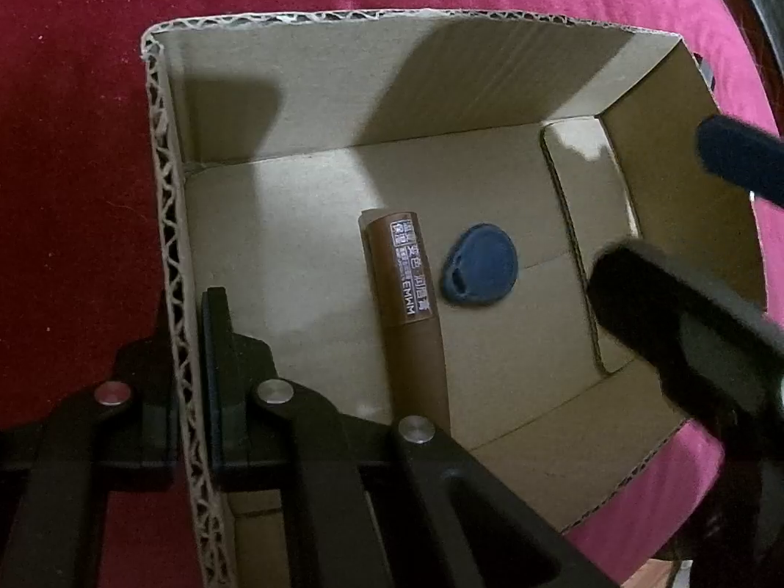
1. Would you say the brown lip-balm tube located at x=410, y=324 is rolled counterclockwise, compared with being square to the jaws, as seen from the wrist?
Yes
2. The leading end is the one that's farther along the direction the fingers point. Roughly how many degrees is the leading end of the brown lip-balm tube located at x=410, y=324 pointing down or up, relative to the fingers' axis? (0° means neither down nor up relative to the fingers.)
57 degrees up
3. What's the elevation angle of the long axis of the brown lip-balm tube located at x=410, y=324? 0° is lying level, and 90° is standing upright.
3 degrees
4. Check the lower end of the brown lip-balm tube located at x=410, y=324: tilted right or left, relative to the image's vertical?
Right
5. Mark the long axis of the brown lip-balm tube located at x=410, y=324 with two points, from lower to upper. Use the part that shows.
x=423, y=436 and x=389, y=212
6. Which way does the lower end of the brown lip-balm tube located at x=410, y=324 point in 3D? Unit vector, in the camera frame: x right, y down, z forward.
(0.20, 0.98, 0.01)
